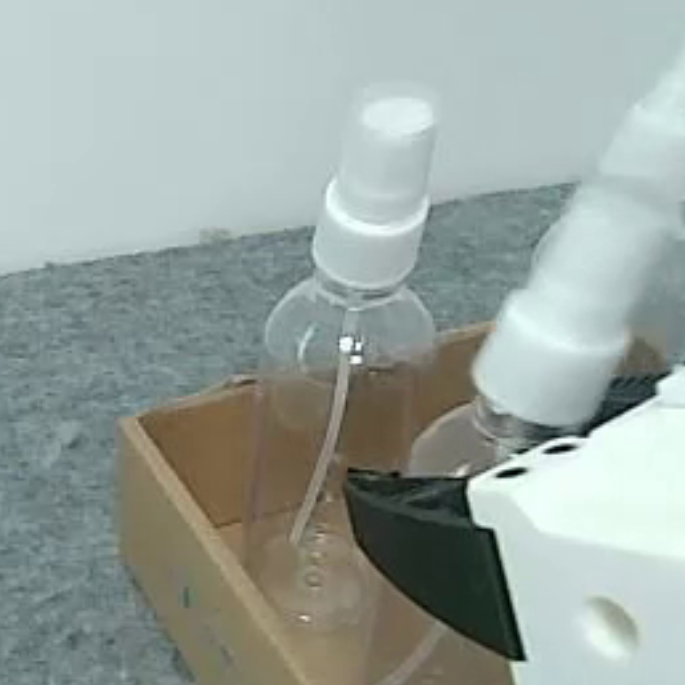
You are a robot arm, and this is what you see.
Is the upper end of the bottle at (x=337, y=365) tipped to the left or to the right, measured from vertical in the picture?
To the right.
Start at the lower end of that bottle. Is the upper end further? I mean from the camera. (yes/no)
No.
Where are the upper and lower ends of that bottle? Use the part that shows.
(x=402, y=91) and (x=276, y=620)
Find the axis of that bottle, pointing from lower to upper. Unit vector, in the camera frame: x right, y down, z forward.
(0.17, -0.78, -0.61)
